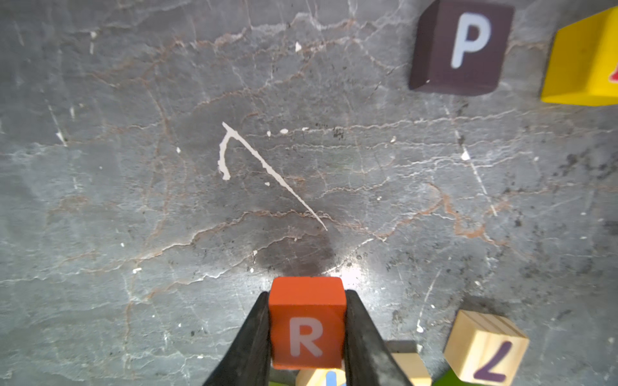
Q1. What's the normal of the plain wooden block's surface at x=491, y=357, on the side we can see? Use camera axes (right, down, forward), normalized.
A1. x=0.03, y=0.23, z=-0.97

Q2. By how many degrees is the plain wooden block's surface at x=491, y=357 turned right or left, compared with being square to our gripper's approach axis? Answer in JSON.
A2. {"direction": "right", "degrees": 1}

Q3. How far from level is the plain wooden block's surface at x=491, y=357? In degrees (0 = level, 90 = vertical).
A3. 1°.

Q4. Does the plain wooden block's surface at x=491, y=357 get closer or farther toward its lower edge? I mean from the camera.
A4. Farther.

